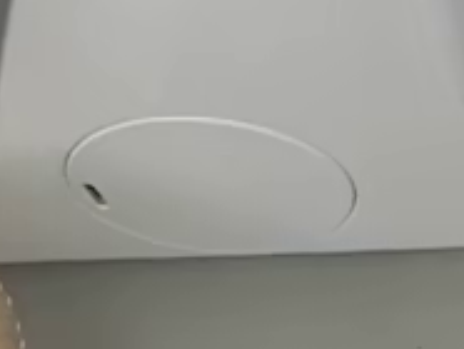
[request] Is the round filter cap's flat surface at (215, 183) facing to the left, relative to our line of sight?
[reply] Yes
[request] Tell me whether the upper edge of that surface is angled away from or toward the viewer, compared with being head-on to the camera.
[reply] Toward the viewer
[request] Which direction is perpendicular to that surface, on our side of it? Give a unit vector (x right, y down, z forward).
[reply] x=-0.11, y=0.89, z=-0.45
